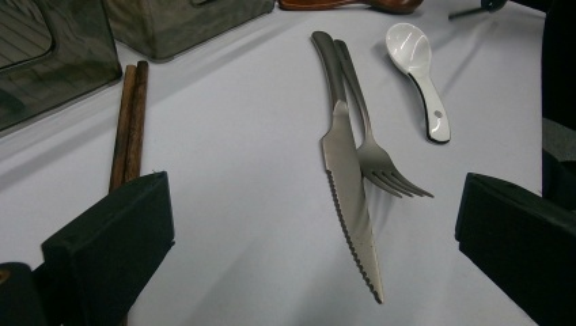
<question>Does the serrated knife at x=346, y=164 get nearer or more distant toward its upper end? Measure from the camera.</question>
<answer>More distant</answer>
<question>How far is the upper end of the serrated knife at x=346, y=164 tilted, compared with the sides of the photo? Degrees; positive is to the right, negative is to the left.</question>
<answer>-8</answer>
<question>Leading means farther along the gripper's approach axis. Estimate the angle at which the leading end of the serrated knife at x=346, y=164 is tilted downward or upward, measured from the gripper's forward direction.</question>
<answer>33° up</answer>
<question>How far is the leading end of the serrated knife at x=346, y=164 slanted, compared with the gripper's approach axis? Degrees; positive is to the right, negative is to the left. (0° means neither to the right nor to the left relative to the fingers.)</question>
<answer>1</answer>
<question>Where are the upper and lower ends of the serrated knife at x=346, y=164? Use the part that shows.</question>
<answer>x=326, y=28 and x=366, y=303</answer>
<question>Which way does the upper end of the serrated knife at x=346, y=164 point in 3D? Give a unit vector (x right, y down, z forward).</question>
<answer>(0.01, -0.77, 0.63)</answer>
